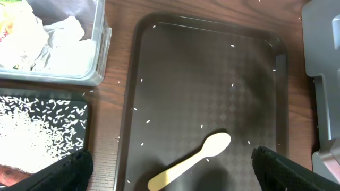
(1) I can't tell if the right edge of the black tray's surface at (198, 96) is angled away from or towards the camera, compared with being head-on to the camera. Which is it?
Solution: away
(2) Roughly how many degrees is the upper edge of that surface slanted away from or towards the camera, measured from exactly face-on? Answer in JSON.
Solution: {"direction": "away", "degrees": 8}
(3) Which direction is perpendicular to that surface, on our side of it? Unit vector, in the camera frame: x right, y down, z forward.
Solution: [0.14, -0.13, -0.98]
